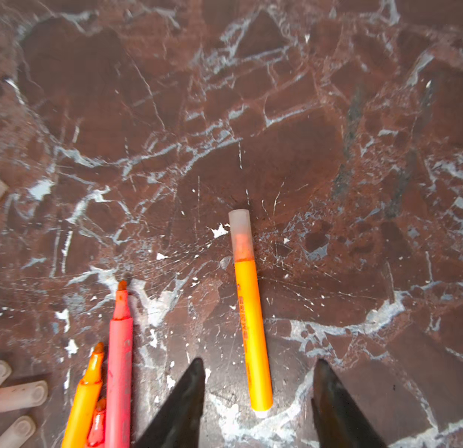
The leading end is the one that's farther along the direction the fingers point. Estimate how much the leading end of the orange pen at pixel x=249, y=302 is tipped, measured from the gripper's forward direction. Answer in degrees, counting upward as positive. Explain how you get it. Ends: upper x=238, y=209; lower x=263, y=415
Axis, lower to upper (right, down, forward): (-0.12, -0.98, 0.16)
Fingers: (0.07, -0.44, 0.89)
Result: 55
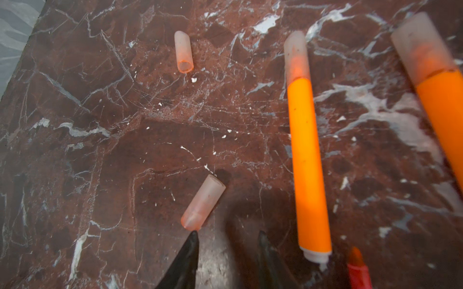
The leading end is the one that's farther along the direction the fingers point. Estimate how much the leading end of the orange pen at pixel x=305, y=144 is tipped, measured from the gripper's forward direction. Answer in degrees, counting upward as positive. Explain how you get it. Ends: upper x=293, y=32; lower x=317, y=262
Axis, lower to upper (right, down, forward): (0.01, -0.96, 0.26)
Fingers: (-0.04, -0.44, 0.90)
Result: 49
